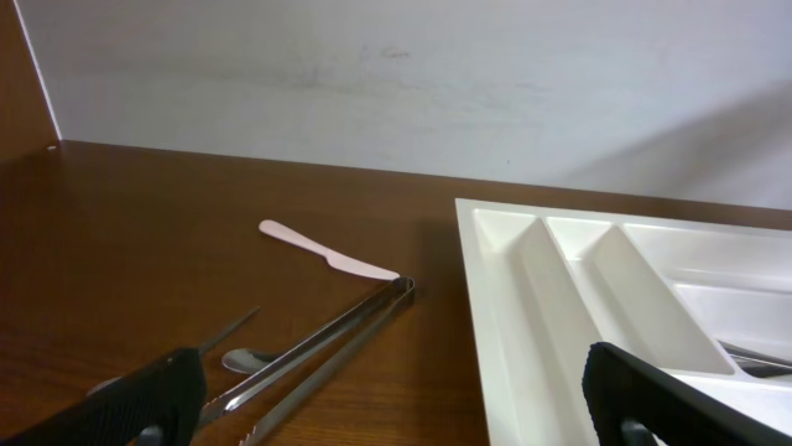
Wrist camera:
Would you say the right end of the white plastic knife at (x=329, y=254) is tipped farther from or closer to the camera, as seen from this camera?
closer

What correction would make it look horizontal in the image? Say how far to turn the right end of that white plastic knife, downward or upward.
turn it up by 25°

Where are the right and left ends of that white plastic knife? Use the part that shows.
(x=395, y=284) and (x=260, y=223)

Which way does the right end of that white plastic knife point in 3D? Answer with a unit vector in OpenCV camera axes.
x=0.85, y=0.32, z=-0.43

